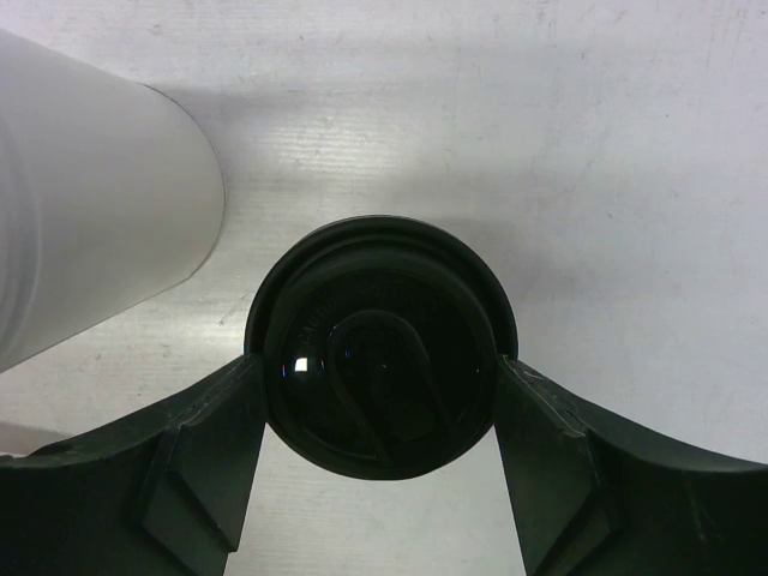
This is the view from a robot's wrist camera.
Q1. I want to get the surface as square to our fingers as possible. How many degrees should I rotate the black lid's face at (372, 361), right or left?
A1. 0°

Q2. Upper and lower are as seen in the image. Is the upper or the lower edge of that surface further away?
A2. lower

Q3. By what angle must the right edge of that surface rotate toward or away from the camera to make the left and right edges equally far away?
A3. turn it 1° away from the camera

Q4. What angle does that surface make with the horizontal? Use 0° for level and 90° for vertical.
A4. 4°

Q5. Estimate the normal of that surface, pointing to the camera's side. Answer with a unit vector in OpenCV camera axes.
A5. x=0.01, y=0.13, z=-0.99

